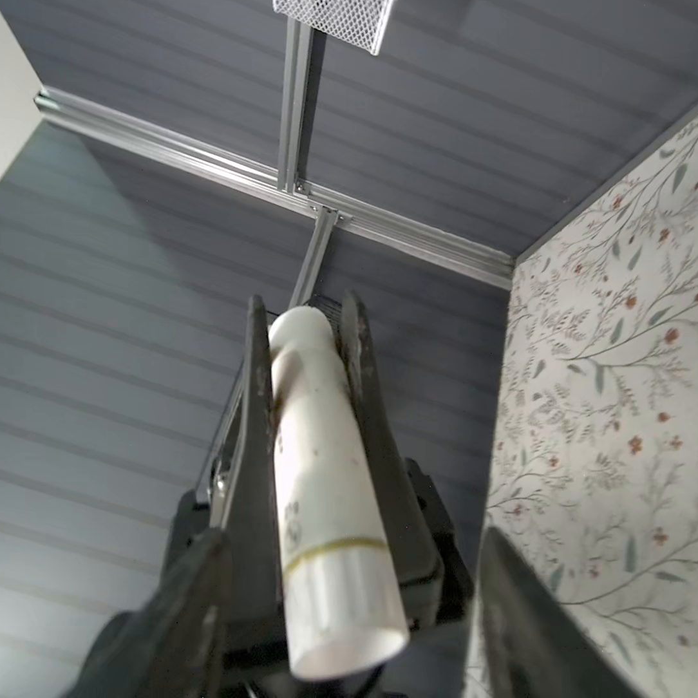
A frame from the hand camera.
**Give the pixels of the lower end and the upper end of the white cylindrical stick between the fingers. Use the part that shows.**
x=351, y=673 and x=300, y=306

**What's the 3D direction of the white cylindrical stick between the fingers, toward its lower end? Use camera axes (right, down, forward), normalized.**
x=0.18, y=0.72, z=-0.67

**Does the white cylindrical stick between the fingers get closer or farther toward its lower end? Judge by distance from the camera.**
Closer.

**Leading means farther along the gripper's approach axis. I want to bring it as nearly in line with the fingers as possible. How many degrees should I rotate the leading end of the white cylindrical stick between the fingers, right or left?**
Turn it 11 degrees right.

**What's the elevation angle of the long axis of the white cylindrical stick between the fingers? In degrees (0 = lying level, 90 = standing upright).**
19 degrees.

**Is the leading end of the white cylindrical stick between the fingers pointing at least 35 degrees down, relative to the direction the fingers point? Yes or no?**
No.

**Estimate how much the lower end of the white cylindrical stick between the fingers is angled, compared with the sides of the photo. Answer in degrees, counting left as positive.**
-8

